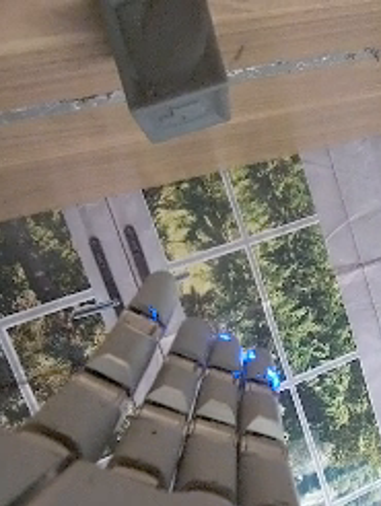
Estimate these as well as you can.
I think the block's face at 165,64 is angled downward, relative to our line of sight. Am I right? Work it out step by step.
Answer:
Normal (right, down, forward): [-0.12, -0.13, -0.99]
Result: no
